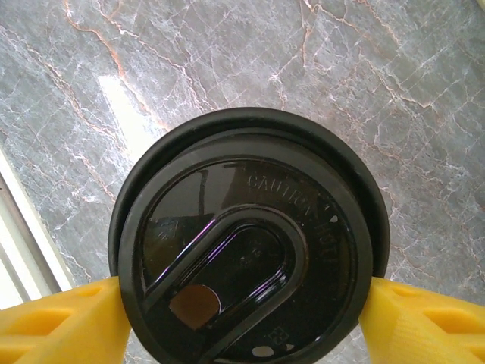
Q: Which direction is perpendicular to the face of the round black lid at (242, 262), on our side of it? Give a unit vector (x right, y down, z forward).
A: (-0.03, 0.17, -0.98)
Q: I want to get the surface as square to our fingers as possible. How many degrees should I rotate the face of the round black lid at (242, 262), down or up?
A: Turn it down by 17°.
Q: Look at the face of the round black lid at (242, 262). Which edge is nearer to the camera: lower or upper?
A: Upper.
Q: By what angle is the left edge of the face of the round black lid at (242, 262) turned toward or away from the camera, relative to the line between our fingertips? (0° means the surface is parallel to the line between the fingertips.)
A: Away by 1°.
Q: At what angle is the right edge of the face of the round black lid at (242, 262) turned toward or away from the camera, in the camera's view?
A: Toward by 2°.
